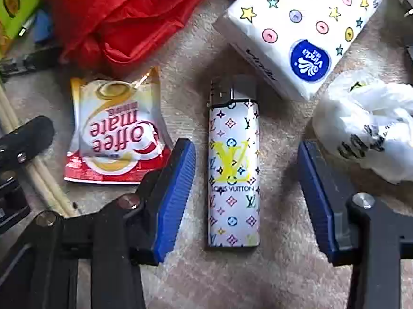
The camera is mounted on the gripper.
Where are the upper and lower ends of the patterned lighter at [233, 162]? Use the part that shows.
[233, 74] and [234, 249]
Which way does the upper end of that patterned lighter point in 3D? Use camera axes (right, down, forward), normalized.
[0.02, -0.99, 0.14]
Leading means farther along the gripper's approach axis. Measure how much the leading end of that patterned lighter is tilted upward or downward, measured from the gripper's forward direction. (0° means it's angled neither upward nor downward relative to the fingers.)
50° up.
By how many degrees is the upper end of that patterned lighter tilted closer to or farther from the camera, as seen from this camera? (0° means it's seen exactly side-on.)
8° farther.
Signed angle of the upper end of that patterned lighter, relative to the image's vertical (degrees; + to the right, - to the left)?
-1
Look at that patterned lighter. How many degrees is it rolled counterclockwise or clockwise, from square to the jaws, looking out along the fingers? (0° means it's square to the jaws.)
1° CCW.
